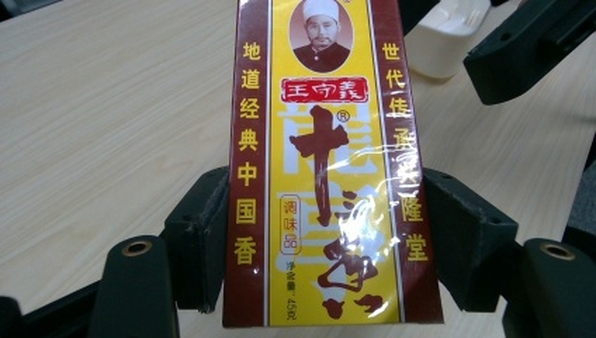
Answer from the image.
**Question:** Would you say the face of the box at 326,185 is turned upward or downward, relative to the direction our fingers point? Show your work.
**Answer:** Normal (right, down, forward): [0.04, -0.30, -0.95]
Fingers: [0.00, -0.30, 0.95]
Result: Up

